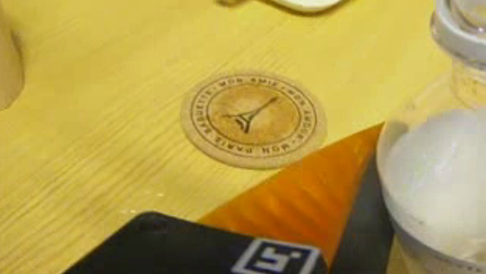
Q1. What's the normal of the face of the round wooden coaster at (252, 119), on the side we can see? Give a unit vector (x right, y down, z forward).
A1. (-0.08, -0.66, -0.75)

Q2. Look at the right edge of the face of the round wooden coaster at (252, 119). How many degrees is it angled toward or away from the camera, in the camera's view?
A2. Toward the camera by 5 degrees

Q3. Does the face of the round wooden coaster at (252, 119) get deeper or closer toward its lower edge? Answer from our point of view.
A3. Closer

